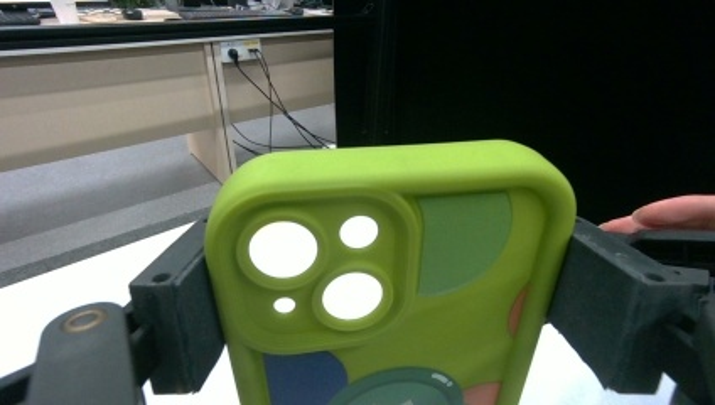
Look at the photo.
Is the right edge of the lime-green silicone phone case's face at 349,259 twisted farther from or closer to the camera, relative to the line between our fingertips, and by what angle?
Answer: farther from the camera by 7°
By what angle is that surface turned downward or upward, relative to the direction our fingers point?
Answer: downward by 6°
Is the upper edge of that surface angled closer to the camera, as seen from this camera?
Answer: yep
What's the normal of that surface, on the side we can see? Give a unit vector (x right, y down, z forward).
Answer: x=0.13, y=0.39, z=-0.91
